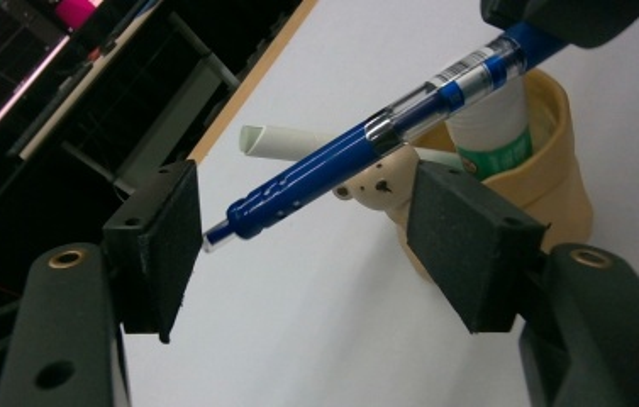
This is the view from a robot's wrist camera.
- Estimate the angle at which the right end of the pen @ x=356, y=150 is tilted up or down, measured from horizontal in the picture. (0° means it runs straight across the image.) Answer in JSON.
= {"direction": "up", "degrees": 32}
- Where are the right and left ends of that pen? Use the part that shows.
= x=555, y=26 and x=202, y=246
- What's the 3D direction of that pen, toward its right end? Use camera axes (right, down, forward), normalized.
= (0.85, -0.52, -0.05)
